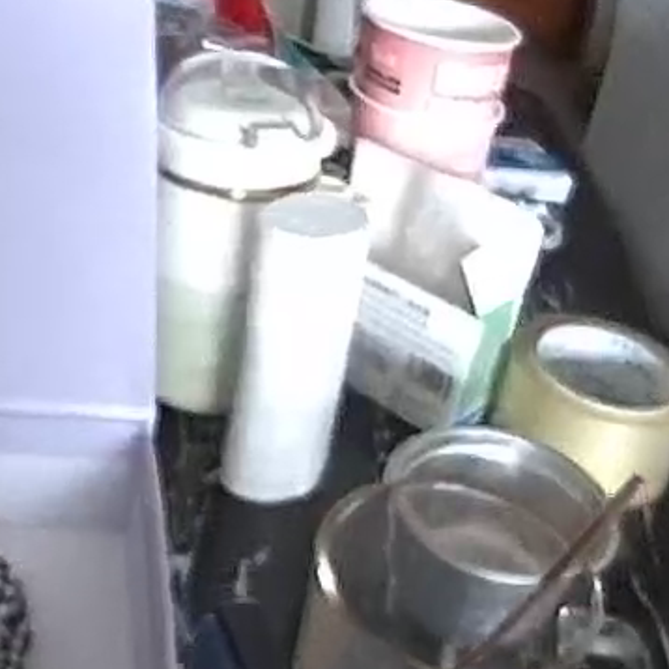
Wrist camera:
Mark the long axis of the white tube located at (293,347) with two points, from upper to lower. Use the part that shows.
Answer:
(319,189) and (263,504)
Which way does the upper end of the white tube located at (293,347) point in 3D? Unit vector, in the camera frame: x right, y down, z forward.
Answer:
[0.17, -0.86, -0.48]
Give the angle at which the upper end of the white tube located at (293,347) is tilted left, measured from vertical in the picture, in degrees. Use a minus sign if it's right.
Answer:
-10
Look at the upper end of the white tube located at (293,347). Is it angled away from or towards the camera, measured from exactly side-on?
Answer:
Towards the camera.
